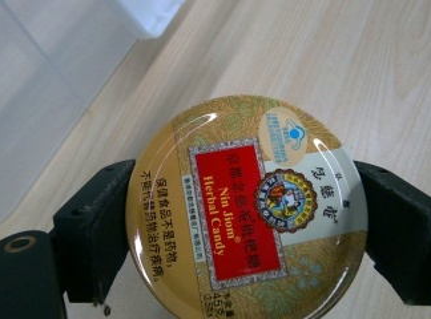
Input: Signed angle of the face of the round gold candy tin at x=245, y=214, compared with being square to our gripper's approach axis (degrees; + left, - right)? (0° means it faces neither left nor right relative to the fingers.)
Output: 1
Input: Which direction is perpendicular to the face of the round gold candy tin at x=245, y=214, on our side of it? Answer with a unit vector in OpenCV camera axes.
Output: (-0.01, -0.18, -0.98)
